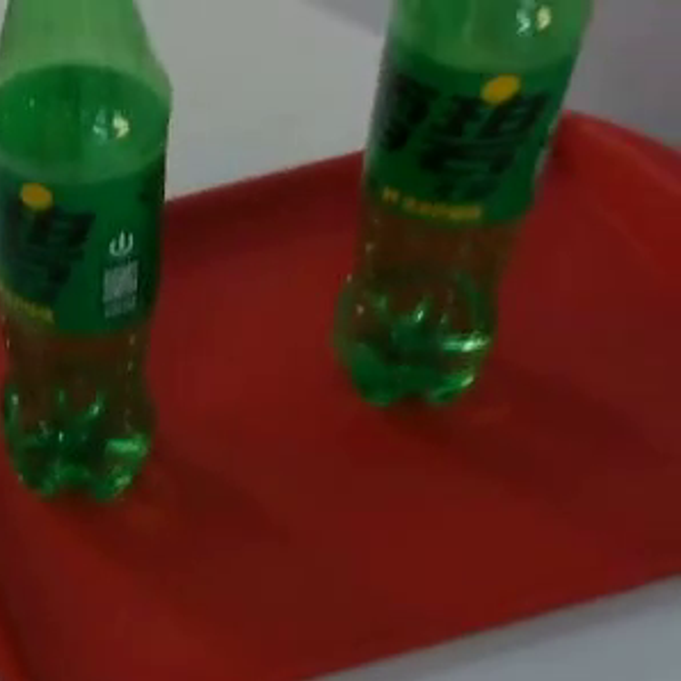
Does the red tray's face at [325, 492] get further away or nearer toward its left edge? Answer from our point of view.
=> nearer
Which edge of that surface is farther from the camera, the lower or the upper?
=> the upper edge
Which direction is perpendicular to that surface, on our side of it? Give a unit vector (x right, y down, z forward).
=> [0.11, -0.72, -0.69]
